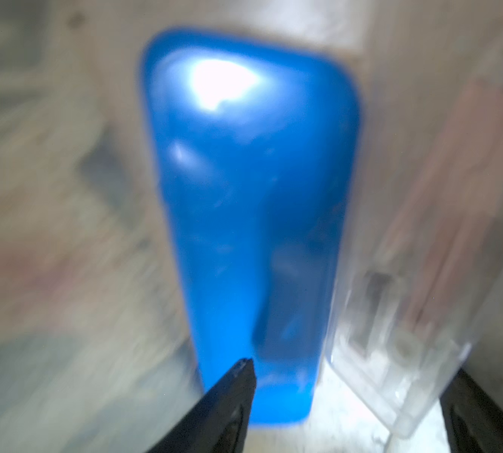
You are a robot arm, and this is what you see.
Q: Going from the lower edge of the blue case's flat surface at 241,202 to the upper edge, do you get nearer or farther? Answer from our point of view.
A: nearer
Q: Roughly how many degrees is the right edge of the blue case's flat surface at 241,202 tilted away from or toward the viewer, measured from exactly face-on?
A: toward by 22°
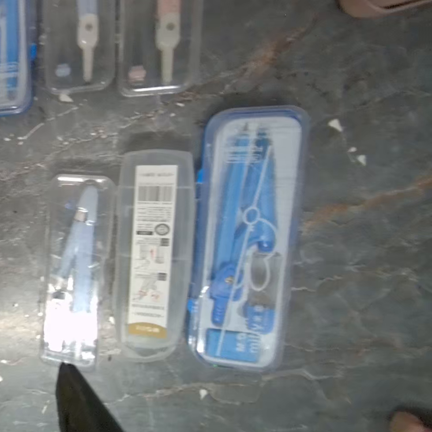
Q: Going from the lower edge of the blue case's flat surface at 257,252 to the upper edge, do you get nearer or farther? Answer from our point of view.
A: nearer
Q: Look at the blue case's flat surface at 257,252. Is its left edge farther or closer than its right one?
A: closer
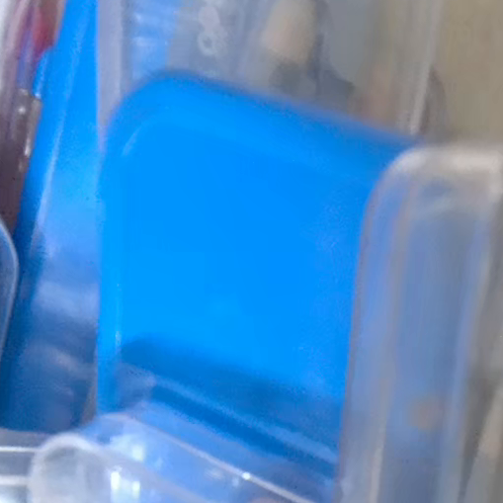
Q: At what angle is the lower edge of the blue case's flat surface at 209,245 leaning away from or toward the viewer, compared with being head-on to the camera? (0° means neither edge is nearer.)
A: toward by 7°
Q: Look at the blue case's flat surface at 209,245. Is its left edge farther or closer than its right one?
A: farther
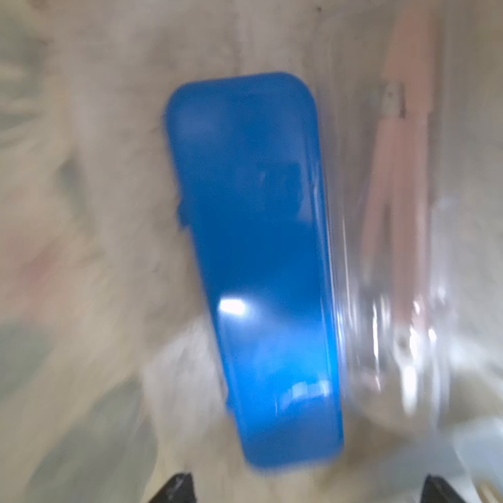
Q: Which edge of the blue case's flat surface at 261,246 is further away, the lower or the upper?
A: lower
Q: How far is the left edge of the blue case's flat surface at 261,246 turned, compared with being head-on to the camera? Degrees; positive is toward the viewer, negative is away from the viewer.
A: -5
